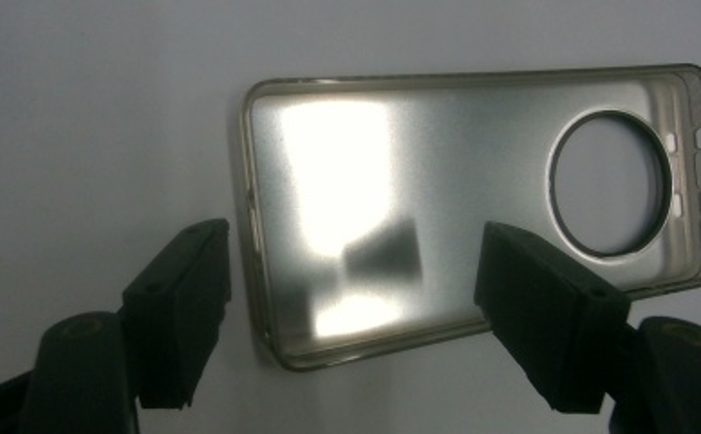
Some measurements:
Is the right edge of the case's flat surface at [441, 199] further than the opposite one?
Yep.
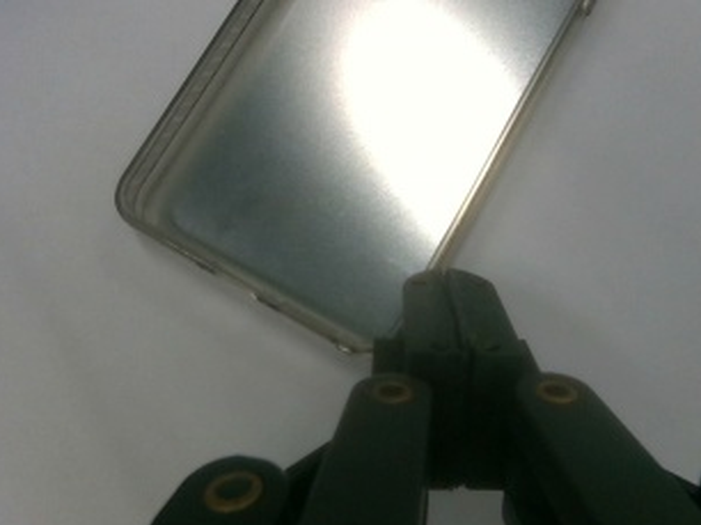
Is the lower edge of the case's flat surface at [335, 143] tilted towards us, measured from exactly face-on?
Yep.
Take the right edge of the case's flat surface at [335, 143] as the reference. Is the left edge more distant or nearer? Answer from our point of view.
More distant.
